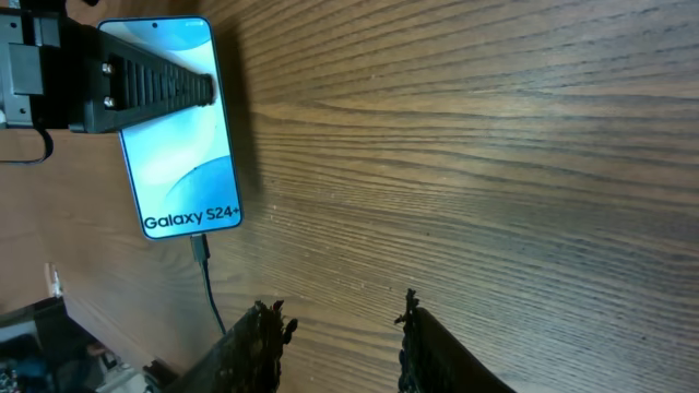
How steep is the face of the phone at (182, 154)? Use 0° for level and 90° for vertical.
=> 50°
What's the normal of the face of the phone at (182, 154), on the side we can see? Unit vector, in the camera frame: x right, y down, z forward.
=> [0.27, 0.21, -0.94]
